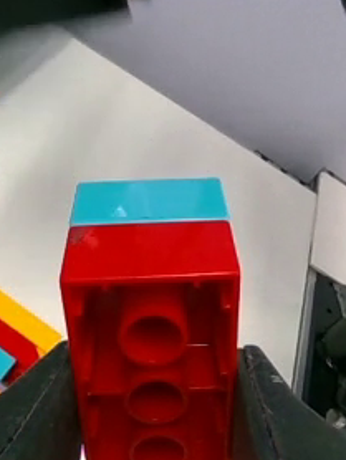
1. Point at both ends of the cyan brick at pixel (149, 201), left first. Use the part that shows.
(69, 205) and (228, 198)
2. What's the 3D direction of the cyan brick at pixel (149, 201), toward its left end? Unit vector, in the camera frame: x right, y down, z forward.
(-1.00, 0.04, 0.01)
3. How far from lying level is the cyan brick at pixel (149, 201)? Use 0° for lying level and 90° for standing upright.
31°
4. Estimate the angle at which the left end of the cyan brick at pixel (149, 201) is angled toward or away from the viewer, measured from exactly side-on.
3° away
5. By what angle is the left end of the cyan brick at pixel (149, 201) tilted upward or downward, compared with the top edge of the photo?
2° down
